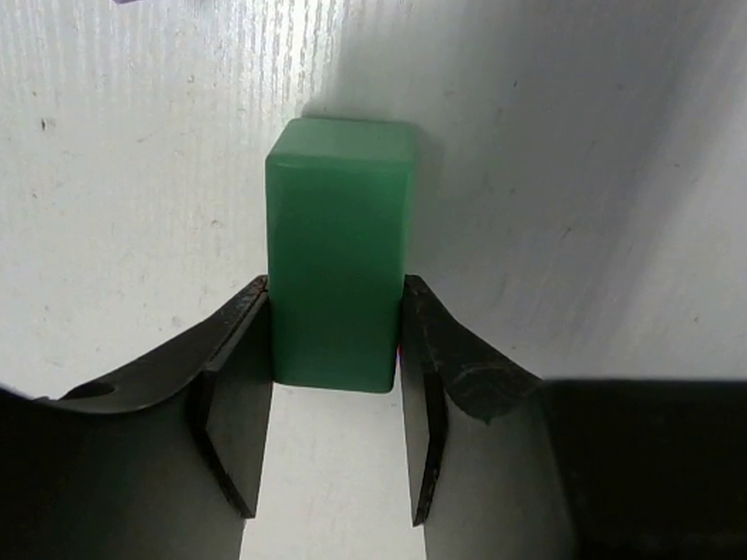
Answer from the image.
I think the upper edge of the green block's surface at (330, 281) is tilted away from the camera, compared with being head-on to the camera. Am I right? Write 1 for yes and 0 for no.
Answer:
0
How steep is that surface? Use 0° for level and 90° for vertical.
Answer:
5 degrees
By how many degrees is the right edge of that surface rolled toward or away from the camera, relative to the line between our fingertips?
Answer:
toward the camera by 4 degrees
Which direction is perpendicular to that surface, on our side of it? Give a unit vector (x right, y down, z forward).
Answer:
[-0.06, 0.50, -0.87]
